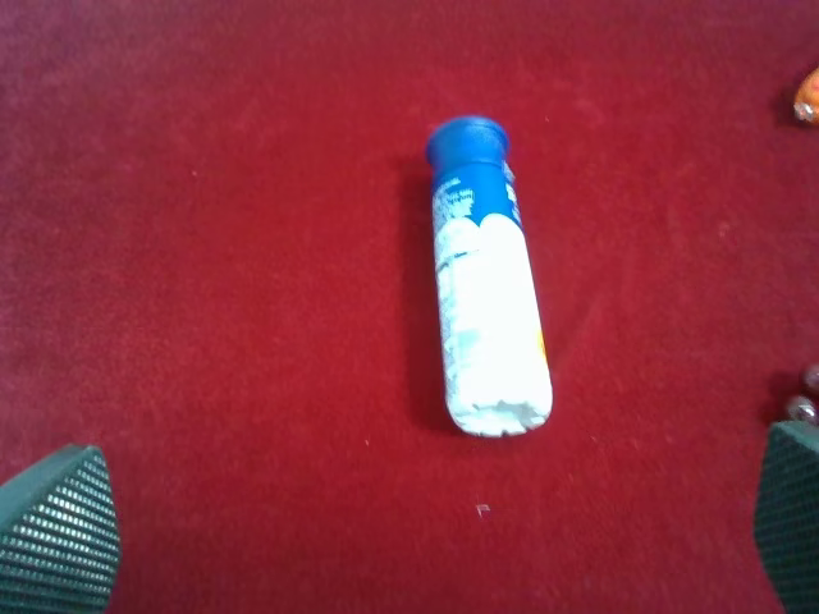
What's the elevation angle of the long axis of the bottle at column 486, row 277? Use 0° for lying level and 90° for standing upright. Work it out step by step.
Ends: upper column 464, row 116; lower column 508, row 435
Axis, lower to upper (right, down, forward): x=-0.06, y=-0.85, z=0.53
Up: x=-0.02, y=-0.51, z=-0.86
Result: 1 degree
